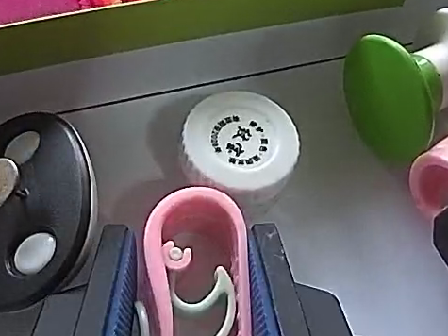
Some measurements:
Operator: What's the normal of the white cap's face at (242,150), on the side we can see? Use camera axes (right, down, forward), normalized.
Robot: x=0.15, y=-0.46, z=-0.87
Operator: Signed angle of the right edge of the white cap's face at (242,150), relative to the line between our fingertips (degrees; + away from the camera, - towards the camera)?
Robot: 5
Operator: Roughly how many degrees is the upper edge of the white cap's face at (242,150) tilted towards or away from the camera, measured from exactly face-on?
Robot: Away by 30 deg.
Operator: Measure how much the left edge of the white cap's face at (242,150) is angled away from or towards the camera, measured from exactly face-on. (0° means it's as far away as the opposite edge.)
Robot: Towards by 11 deg.
